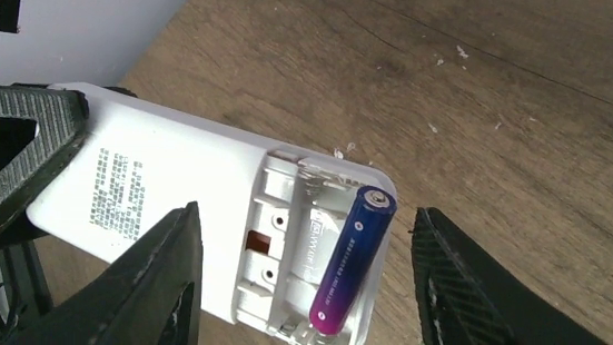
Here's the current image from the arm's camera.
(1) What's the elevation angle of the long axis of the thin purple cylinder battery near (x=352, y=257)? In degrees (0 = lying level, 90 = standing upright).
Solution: 22°
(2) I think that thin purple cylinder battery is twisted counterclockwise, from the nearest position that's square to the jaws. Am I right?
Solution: No
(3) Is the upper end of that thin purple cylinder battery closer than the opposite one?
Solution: Yes
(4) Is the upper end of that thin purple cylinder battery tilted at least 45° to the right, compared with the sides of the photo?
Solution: No
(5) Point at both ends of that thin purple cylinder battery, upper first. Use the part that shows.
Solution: (x=382, y=190) and (x=319, y=332)
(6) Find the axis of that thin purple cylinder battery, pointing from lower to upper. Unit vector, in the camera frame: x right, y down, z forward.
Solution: [0.34, -0.85, -0.39]
